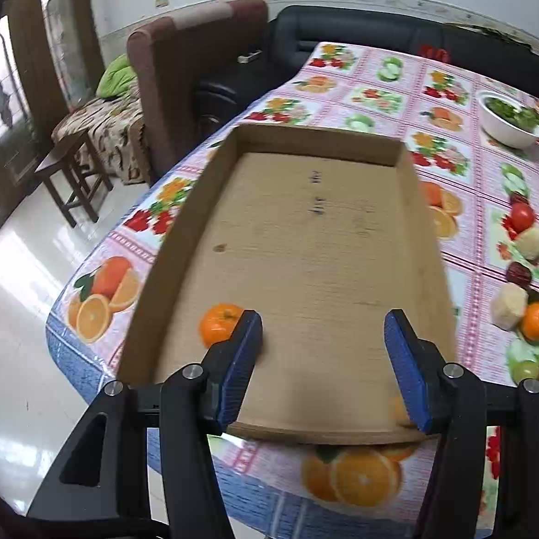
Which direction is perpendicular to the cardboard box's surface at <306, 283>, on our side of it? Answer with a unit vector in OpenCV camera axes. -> x=-0.09, y=-0.56, z=-0.82
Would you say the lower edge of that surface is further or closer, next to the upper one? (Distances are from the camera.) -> Closer.
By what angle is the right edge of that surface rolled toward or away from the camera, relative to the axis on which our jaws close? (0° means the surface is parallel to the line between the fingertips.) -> Away from the camera by 3 deg.
